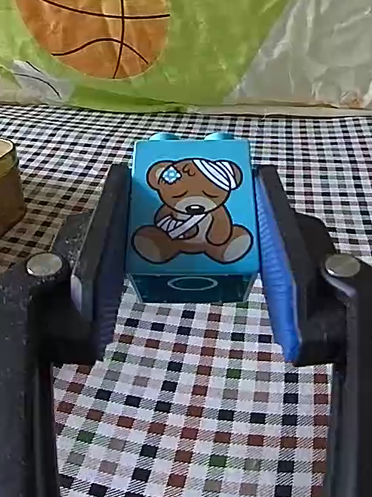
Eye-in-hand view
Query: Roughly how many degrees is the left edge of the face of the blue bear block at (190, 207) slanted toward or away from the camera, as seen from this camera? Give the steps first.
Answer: Normal (right, down, forward): (-0.04, -0.34, -0.94)
Result: 2° away.
